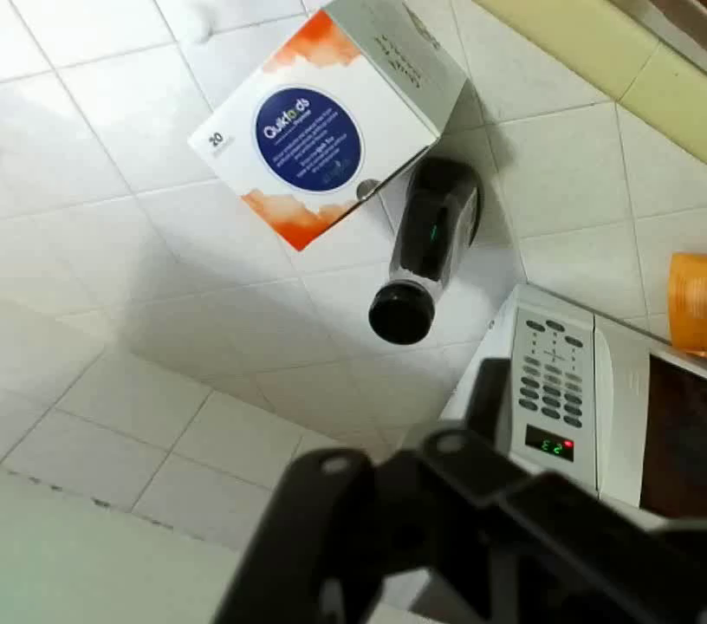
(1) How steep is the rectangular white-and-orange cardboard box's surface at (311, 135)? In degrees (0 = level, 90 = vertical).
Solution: 4 deg.
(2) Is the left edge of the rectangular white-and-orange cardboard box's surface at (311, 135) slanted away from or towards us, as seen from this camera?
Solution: Away.
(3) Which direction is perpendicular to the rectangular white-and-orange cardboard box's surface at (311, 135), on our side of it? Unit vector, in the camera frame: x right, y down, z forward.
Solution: [-0.26, 0.54, -0.80]
